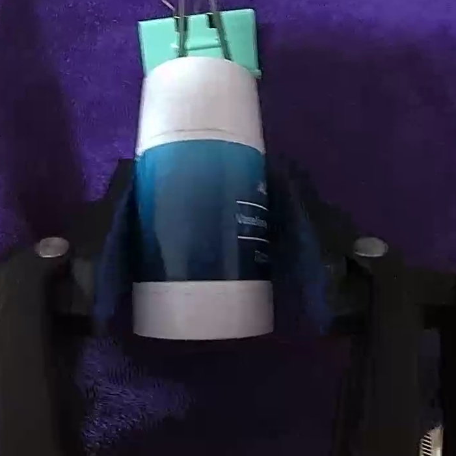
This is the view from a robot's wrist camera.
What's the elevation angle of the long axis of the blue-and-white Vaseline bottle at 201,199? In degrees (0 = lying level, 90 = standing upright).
2 deg
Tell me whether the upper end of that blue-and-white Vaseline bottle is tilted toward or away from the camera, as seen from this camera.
away
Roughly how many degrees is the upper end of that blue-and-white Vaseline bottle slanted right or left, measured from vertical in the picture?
left by 4 deg
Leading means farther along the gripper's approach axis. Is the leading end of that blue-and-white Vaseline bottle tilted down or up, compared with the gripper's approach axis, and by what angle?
up by 43 deg
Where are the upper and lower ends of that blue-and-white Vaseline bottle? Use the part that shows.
192,56 and 213,340
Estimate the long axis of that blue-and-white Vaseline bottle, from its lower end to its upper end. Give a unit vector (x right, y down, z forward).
(-0.09, -0.99, 0.14)
